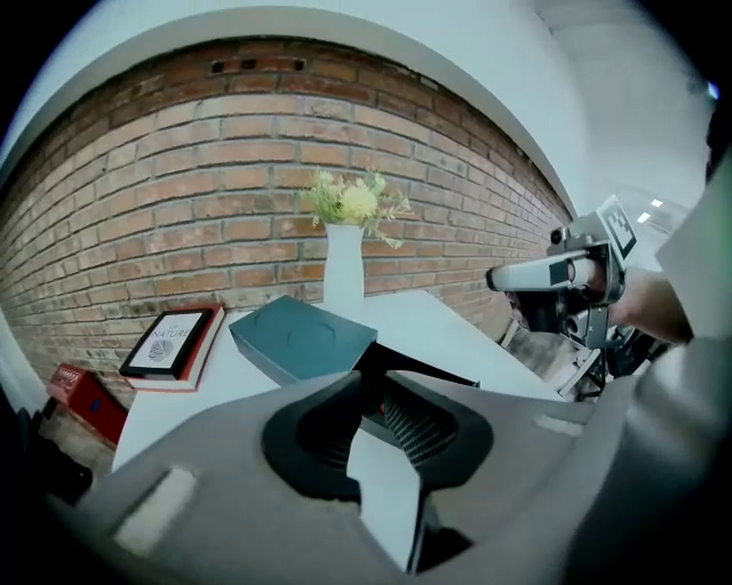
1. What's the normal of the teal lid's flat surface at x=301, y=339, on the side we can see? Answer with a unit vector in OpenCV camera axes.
(0.08, -0.88, -0.48)
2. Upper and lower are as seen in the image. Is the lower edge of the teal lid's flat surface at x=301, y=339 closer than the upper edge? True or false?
True.
